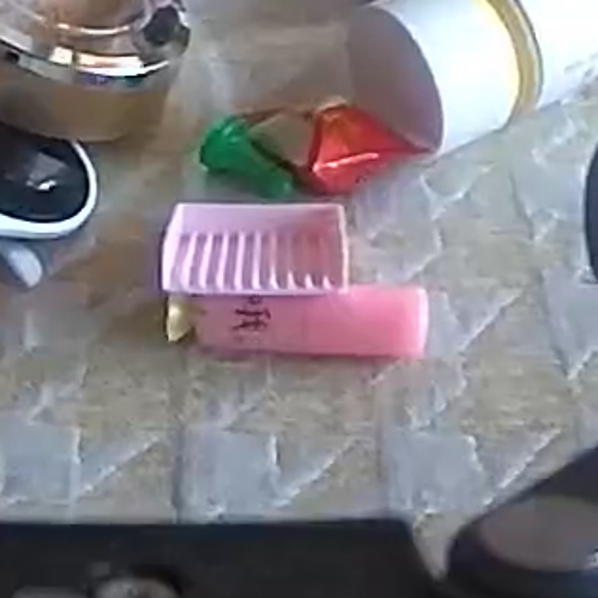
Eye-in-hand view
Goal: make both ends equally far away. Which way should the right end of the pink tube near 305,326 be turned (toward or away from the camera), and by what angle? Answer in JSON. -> {"turn": "away", "degrees": 3}
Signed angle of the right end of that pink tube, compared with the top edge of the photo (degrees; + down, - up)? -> -2
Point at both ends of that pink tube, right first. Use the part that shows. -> 428,320 and 182,329
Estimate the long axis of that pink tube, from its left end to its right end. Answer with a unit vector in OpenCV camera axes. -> (1.00, -0.03, -0.06)
